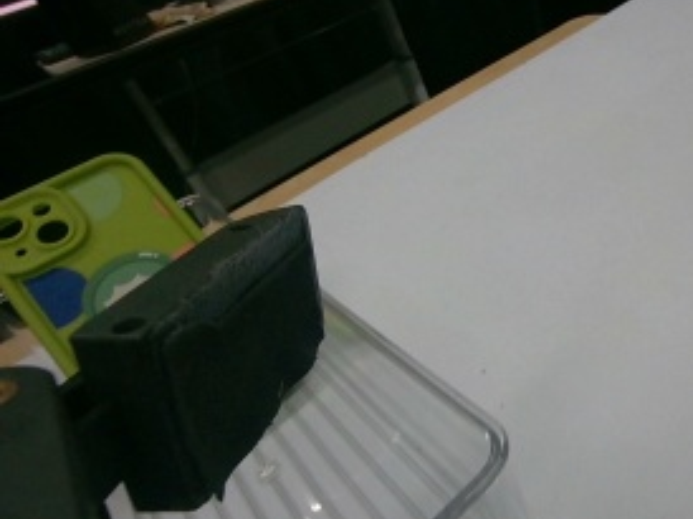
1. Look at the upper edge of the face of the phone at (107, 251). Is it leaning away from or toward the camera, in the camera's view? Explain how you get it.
Normal (right, down, forward): (-0.07, -0.45, -0.89)
Result: Away from the camera.
